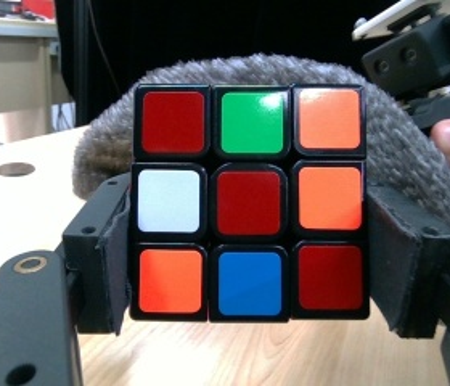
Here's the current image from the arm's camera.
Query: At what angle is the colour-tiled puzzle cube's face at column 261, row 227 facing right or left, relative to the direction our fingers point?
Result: left by 3 deg
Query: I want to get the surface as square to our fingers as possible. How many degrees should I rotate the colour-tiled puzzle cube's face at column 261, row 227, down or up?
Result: turn it down by 20 deg
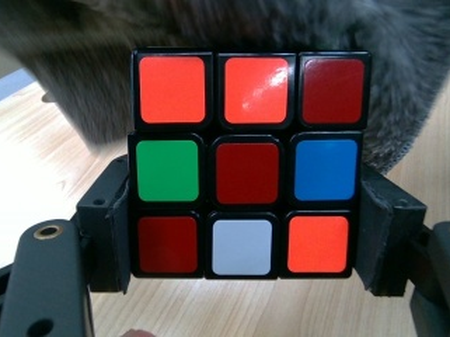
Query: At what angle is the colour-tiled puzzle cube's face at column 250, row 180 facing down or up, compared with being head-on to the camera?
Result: down by 11 deg
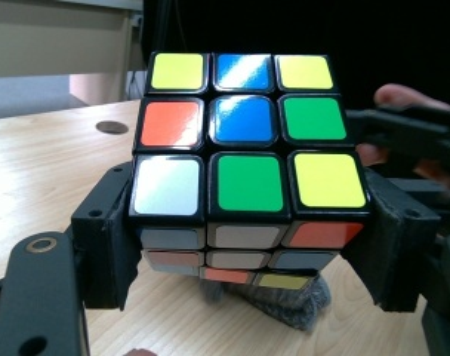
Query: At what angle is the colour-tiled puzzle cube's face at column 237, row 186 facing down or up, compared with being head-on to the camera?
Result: up by 23 deg
